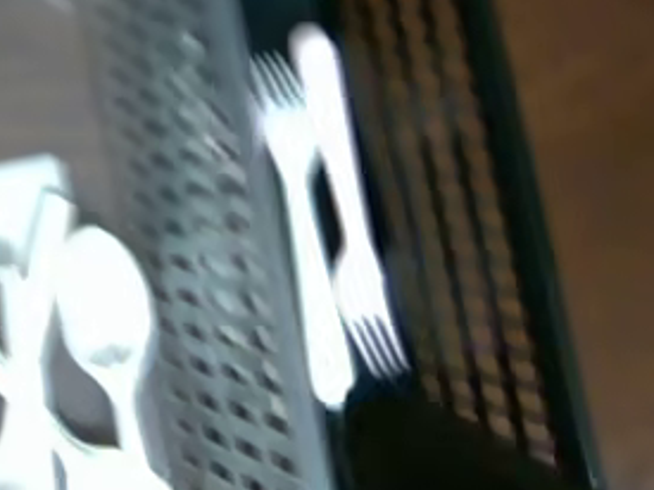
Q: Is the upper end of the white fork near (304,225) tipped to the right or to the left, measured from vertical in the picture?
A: left
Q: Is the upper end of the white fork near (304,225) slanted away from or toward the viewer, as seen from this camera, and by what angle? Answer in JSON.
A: {"direction": "toward", "degrees": 4}
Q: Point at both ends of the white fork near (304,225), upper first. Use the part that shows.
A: (274,53) and (335,408)
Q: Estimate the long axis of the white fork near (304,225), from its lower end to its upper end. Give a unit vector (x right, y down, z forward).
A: [-0.14, -0.99, -0.09]
